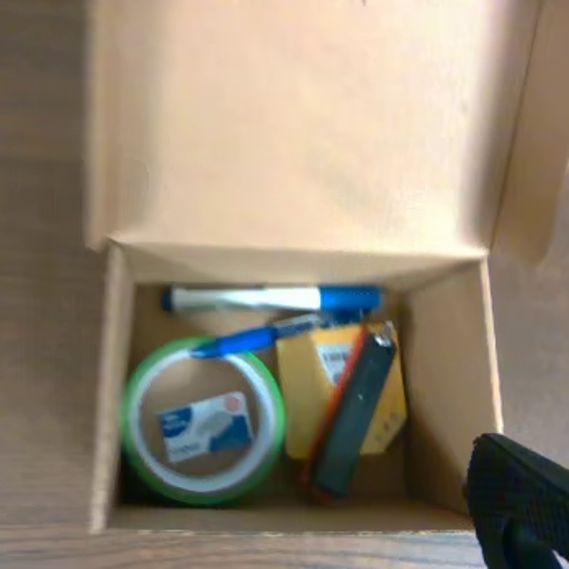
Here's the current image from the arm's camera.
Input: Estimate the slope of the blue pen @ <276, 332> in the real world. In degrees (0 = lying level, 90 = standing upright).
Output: 20 deg
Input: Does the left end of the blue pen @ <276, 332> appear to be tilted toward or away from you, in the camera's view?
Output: Toward me
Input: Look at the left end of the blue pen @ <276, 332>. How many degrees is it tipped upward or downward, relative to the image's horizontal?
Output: 15 deg downward
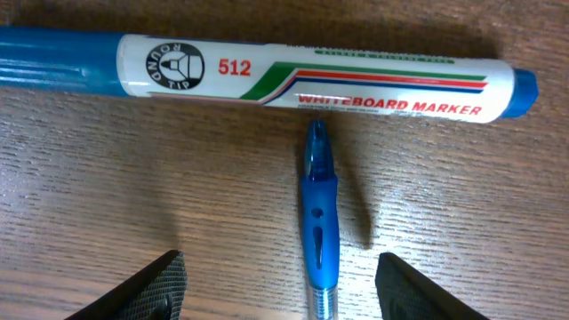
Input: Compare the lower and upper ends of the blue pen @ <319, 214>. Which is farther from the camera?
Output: The lower end
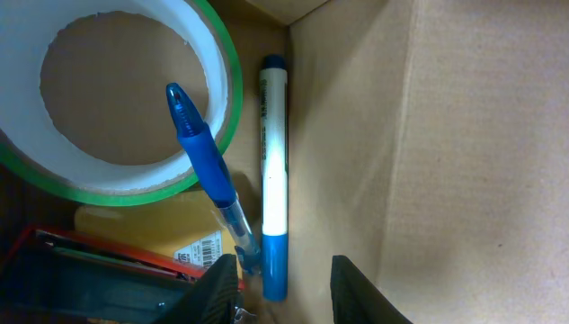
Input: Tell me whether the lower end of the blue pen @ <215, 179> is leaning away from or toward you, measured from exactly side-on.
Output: Away from me
